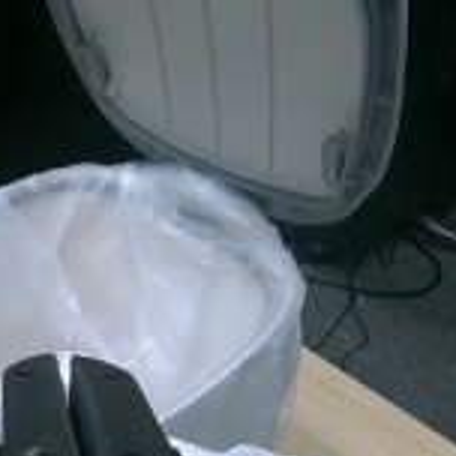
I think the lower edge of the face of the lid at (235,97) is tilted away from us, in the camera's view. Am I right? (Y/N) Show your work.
Normal (right, down, forward): x=-0.61, y=0.63, z=-0.48
Result: Y
